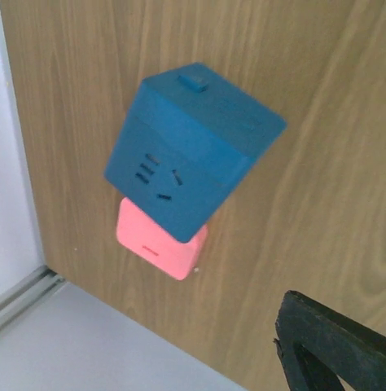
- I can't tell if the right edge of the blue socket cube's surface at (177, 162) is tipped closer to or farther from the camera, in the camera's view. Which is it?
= closer
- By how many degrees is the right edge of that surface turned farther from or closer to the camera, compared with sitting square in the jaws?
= closer by 37 degrees
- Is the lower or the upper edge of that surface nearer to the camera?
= upper
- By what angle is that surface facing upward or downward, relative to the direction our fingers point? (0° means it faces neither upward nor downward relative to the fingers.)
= down by 6 degrees
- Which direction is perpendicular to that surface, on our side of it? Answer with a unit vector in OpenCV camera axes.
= (-0.44, 0.42, -0.79)
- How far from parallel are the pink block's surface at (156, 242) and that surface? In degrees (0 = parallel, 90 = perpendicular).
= 1 degree
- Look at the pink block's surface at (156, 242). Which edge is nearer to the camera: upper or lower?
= upper
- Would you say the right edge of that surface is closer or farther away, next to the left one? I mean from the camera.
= closer
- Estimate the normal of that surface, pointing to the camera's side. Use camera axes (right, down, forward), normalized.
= (-0.43, 0.42, -0.80)
